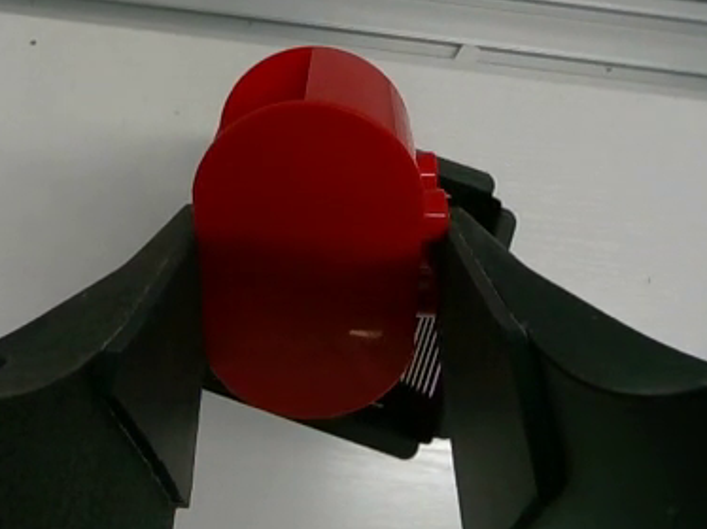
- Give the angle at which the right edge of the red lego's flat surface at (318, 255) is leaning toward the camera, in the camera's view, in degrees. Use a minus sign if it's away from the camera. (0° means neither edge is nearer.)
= 6
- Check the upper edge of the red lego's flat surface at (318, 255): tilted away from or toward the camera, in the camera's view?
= Toward.
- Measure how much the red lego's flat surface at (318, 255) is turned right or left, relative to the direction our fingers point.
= 5 deg left.
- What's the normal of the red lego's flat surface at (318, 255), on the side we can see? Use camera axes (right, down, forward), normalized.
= [-0.04, 0.49, -0.87]
